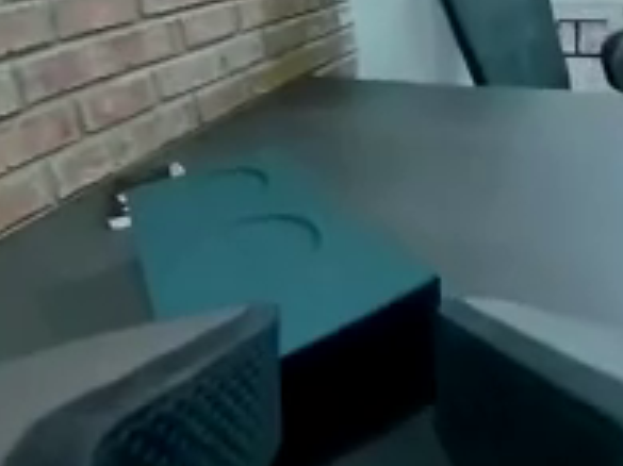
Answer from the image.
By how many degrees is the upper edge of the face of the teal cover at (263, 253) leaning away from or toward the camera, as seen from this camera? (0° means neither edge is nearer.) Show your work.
Normal (right, down, forward): (-0.12, -0.80, -0.58)
Result: 52 deg away.
